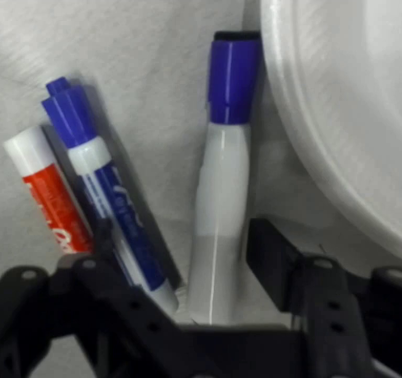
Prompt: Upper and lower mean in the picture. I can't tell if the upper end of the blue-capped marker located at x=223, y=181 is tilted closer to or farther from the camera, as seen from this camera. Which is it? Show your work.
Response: Ends: upper x=236, y=31; lower x=210, y=325
Axis, lower to upper (right, down, forward): [0.06, -0.93, -0.36]
Result: Closer.

